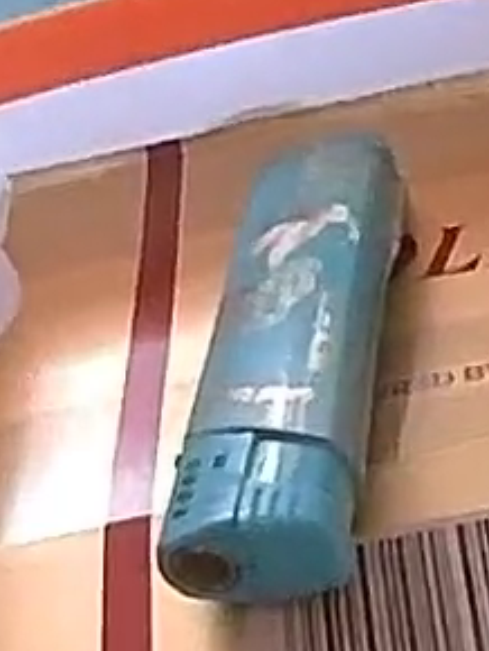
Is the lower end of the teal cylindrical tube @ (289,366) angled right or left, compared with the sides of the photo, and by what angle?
11 degrees left
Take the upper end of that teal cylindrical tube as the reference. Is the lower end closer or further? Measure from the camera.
Closer
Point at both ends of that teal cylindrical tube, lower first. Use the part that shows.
(248,608) and (338,126)
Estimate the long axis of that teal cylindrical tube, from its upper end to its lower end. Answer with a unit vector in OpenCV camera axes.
(-0.15, 0.64, -0.75)
